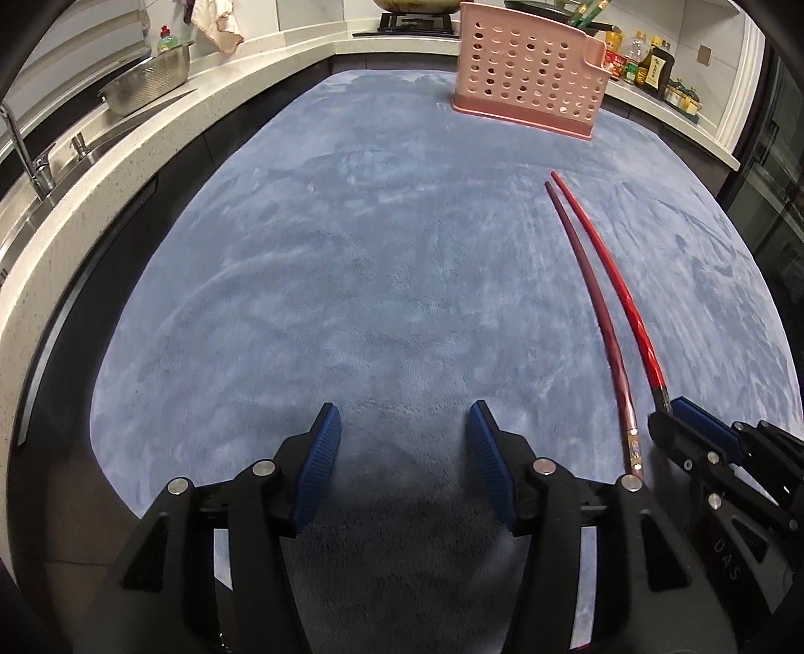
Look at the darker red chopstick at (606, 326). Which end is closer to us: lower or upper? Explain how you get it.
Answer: Ends: upper (545, 181); lower (635, 479)
Axis, lower to upper (right, down, forward): (0.03, -0.86, 0.51)
Result: lower
